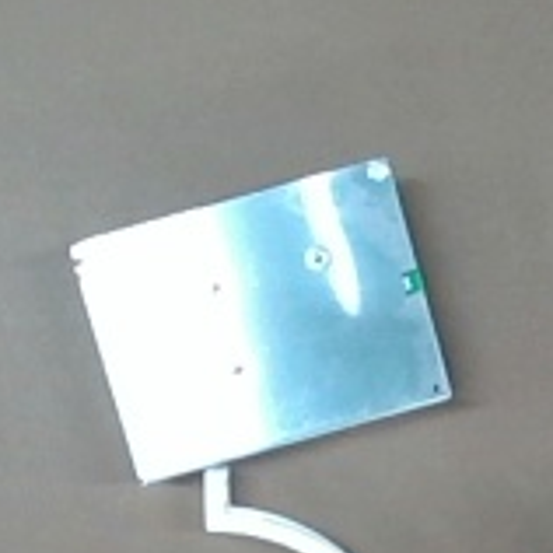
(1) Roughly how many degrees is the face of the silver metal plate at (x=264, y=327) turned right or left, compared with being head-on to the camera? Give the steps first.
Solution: Normal (right, down, forward): x=-0.03, y=-0.06, z=-1.00
Result: 3 degrees left.
